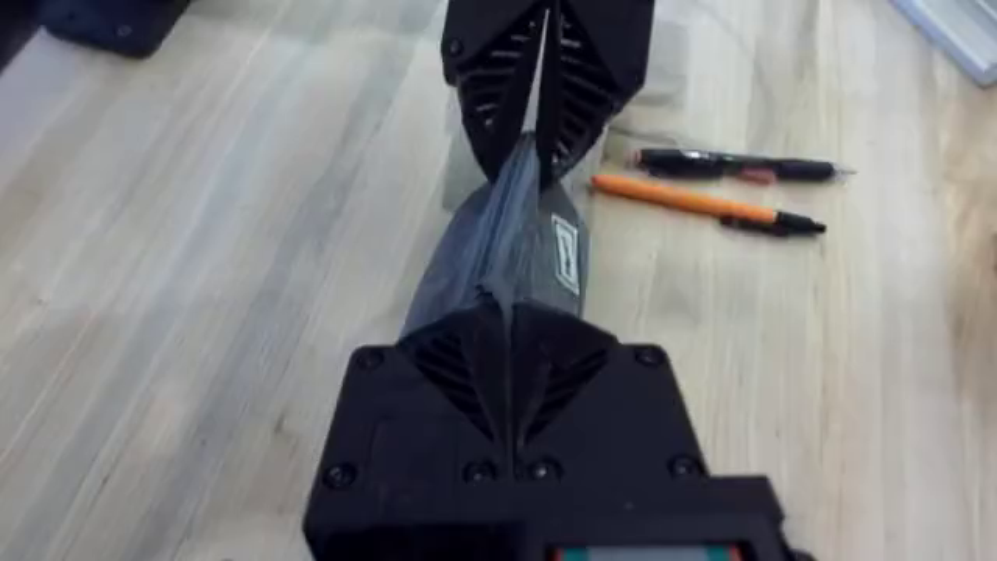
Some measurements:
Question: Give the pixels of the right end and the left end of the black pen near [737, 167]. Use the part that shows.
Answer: [854, 173] and [634, 161]

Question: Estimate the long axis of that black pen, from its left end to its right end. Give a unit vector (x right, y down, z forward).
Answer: [0.99, 0.03, 0.10]

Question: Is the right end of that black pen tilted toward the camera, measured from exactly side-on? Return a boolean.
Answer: False

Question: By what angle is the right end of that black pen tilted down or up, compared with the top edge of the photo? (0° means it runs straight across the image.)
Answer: 3° down.

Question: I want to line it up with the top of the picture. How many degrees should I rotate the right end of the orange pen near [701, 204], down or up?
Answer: Turn it 14° up.

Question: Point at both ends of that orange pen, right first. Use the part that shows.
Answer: [823, 234] and [592, 177]

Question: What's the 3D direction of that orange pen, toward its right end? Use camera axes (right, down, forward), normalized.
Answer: [0.97, 0.24, 0.00]

